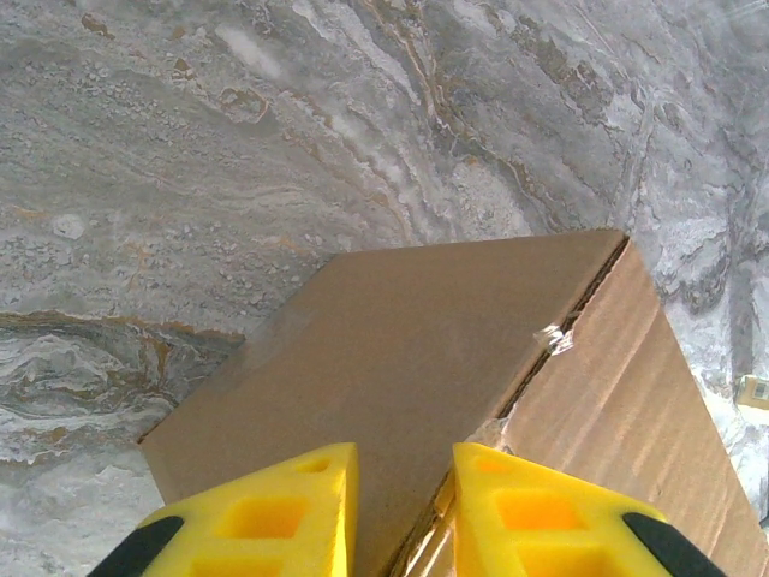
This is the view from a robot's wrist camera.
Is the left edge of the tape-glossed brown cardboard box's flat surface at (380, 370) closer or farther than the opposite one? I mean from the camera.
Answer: farther
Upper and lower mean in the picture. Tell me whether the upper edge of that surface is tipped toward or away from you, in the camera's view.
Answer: away from me
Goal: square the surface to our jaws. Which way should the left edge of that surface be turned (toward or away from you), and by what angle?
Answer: turn it toward me by 32 deg
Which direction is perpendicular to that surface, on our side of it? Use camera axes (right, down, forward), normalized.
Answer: x=-0.54, y=-0.76, z=-0.36
